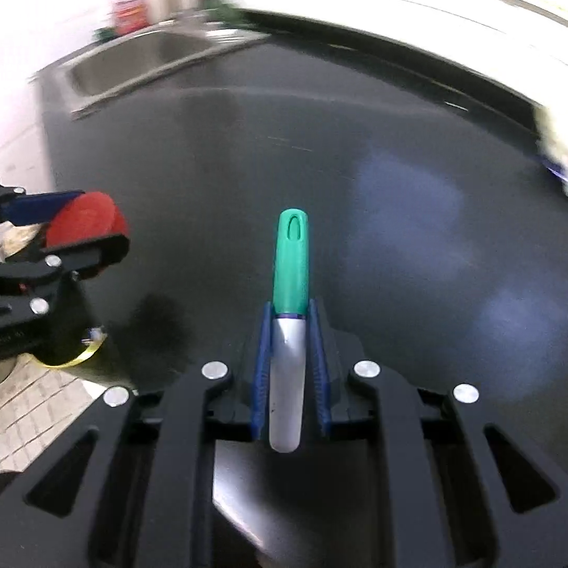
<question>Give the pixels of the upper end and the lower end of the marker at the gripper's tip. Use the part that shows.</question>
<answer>(294, 208) and (285, 452)</answer>
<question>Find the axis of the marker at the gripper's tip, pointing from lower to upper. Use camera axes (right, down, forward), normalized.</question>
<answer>x=0.04, y=-0.96, z=0.28</answer>
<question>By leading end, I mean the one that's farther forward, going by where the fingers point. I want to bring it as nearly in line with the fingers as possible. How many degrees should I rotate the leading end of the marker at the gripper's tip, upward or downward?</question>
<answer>turn it 49 degrees down</answer>
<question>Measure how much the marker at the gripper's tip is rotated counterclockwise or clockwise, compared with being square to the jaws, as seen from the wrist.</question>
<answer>3 degrees CW</answer>
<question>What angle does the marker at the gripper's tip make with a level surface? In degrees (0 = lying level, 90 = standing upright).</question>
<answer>14 degrees</answer>
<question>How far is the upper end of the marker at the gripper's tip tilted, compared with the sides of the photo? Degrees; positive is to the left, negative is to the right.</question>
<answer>-2</answer>
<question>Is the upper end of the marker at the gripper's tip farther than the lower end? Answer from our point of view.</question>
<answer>yes</answer>
